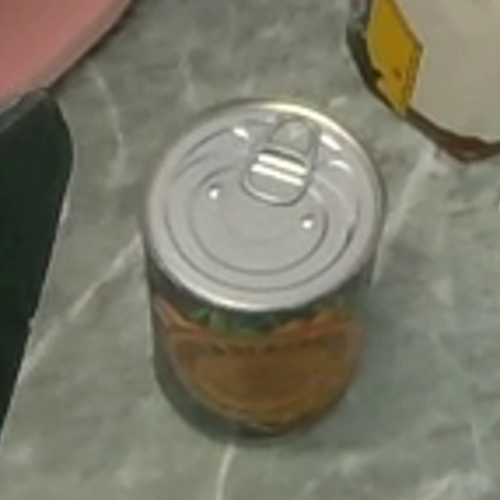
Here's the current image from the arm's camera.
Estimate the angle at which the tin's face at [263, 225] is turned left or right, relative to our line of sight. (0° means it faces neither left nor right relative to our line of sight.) Right by 2 degrees.
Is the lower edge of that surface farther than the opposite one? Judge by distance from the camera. No.
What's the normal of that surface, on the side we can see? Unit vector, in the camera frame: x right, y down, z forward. (0.02, -0.45, -0.89)
